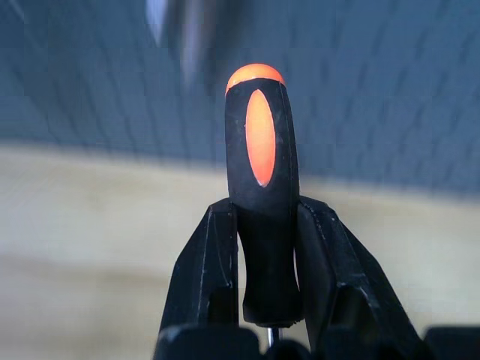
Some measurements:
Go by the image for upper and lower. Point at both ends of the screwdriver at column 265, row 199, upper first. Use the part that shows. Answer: column 253, row 63 and column 277, row 344
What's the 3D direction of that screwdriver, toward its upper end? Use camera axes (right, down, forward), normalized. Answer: x=-0.08, y=-0.99, z=0.11
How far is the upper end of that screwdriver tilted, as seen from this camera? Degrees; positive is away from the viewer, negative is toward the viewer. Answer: 2
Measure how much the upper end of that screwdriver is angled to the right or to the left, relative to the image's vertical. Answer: left by 5 degrees
